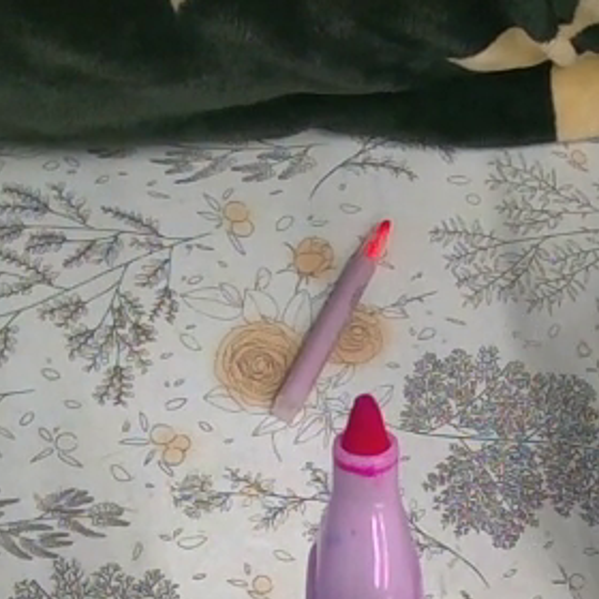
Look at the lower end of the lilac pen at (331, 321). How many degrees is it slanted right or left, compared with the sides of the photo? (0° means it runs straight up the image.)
Left by 29 degrees

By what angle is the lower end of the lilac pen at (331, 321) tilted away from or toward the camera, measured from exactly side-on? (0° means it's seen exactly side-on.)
Toward by 28 degrees

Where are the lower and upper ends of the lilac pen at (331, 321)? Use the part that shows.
(278, 419) and (386, 220)

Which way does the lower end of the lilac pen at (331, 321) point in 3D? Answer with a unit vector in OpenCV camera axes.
[-0.45, 0.77, -0.46]

